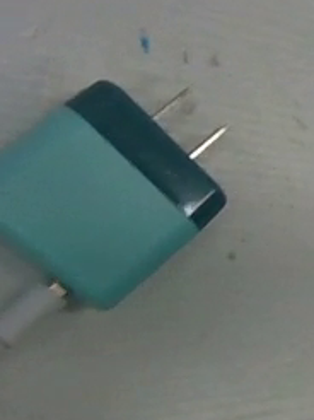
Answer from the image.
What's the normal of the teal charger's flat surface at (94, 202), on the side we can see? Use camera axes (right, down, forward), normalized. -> x=0.18, y=-0.01, z=-0.98
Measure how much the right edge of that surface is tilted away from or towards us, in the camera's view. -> 7 degrees away
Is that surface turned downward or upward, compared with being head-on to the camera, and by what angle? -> 1 degree up
